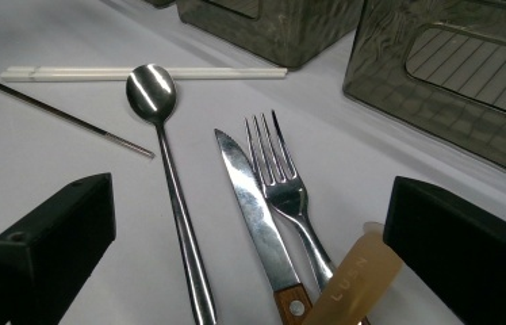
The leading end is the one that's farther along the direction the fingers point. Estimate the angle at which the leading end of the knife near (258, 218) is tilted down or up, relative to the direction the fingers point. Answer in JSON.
{"direction": "up", "degrees": 30}
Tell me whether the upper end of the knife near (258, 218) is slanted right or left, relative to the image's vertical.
Left
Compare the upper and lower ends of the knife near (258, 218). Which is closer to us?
Lower
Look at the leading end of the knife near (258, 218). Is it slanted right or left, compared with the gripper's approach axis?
Left
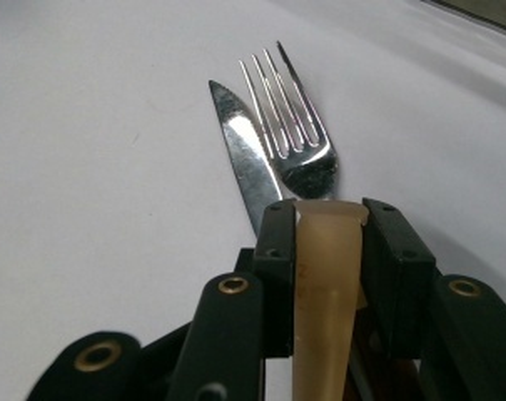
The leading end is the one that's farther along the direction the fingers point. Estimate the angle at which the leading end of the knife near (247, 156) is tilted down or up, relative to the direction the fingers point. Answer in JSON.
{"direction": "up", "degrees": 45}
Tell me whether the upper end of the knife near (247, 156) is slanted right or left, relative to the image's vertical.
Left
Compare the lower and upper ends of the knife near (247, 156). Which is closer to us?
Lower
